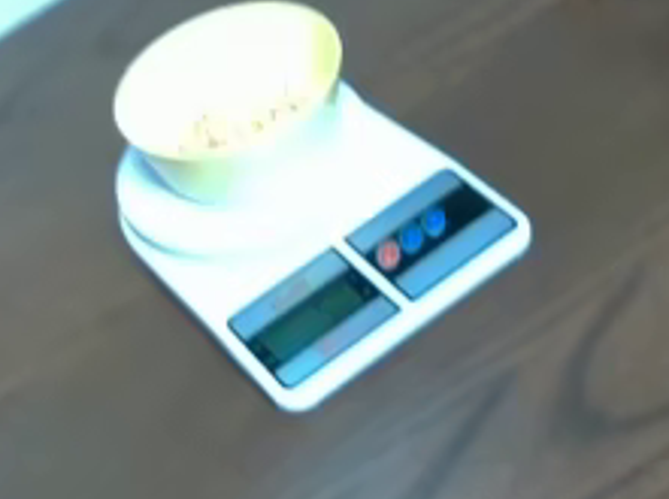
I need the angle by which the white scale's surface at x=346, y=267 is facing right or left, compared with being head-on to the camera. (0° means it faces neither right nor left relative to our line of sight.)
Left by 11°
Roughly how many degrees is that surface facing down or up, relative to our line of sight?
Up by 39°
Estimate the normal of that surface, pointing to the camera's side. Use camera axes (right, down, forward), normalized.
x=-0.15, y=-0.64, z=-0.75
